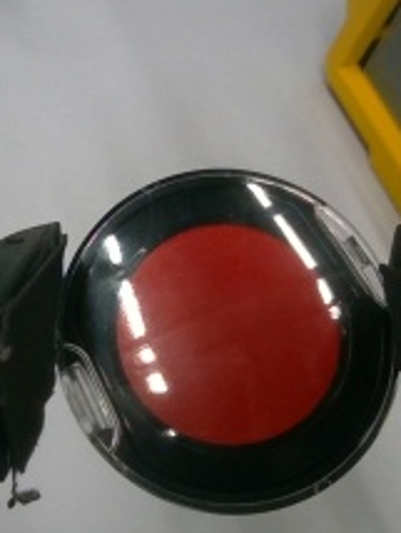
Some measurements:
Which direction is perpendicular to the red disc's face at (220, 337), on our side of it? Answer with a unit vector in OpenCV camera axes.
x=0.05, y=-0.32, z=-0.95

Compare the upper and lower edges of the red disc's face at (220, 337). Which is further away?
The upper edge

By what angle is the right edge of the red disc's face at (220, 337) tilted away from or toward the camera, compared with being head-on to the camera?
Away from the camera by 5°

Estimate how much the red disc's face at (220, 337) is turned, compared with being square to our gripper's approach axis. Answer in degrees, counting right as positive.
-1

